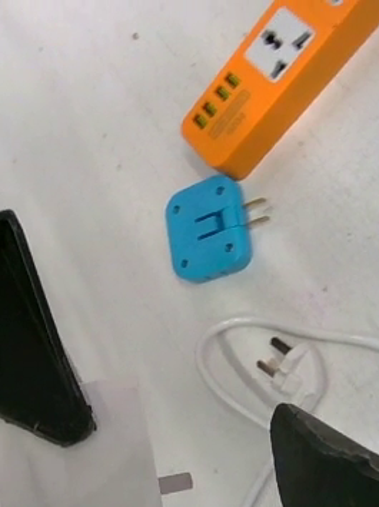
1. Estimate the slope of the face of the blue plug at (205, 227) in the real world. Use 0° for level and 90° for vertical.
2 deg.
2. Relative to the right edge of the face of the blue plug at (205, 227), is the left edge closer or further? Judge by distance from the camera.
Further.
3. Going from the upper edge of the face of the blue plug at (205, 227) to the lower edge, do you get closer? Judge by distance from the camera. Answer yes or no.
Yes.
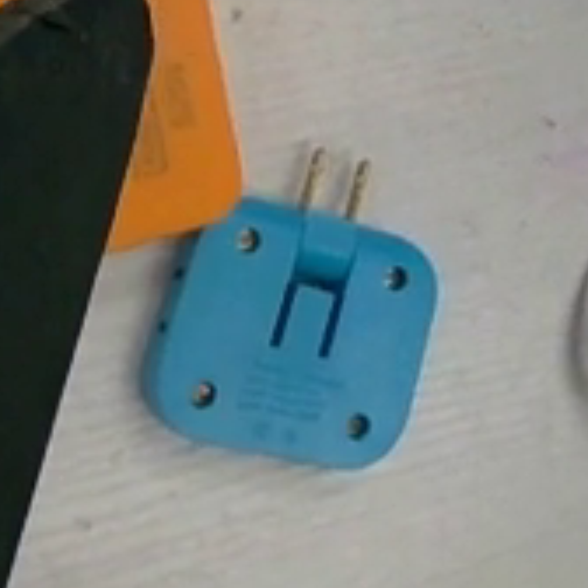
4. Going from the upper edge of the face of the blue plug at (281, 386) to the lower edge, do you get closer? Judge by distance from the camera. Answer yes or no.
No.
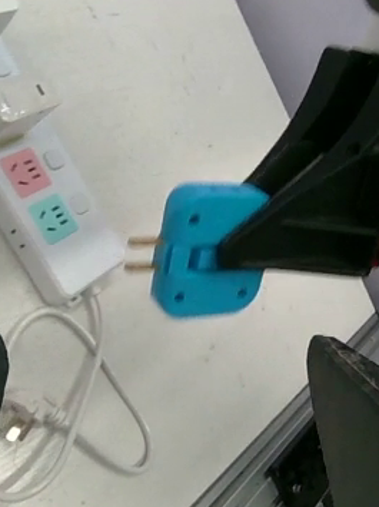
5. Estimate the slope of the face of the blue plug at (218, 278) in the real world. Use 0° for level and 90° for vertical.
44 deg.
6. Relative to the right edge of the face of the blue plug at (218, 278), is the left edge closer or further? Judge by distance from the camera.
Closer.
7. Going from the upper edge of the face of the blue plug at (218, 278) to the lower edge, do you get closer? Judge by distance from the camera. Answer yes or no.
No.
